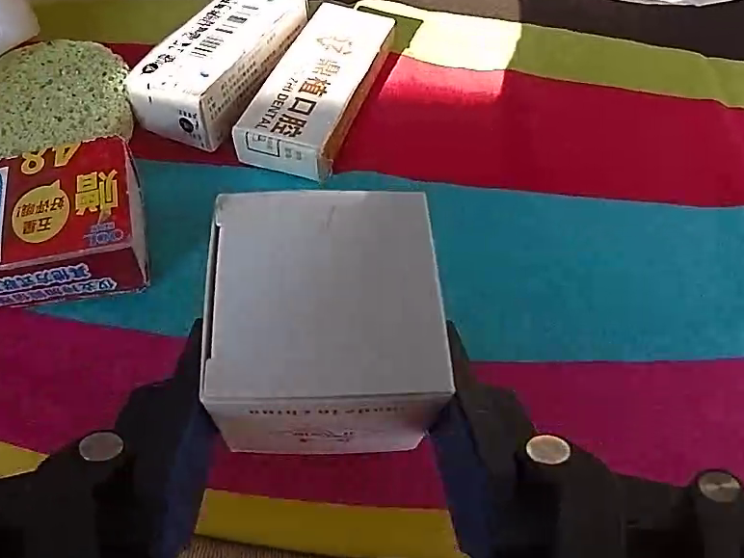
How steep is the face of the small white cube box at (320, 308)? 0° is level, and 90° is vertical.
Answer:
5 degrees.
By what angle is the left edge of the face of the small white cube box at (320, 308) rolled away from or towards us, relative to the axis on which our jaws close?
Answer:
1 degree away.
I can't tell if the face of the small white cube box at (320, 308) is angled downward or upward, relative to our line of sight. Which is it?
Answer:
Up.
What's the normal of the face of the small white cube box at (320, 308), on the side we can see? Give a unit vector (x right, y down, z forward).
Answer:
x=0.06, y=-0.47, z=-0.88
